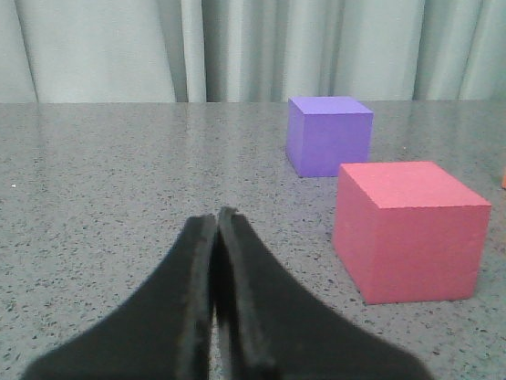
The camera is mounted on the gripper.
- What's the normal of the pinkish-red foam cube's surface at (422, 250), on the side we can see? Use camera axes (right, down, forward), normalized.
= (0.13, 0.43, -0.89)
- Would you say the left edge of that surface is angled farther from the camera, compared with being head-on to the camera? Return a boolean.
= false
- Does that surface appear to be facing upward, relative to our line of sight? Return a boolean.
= false
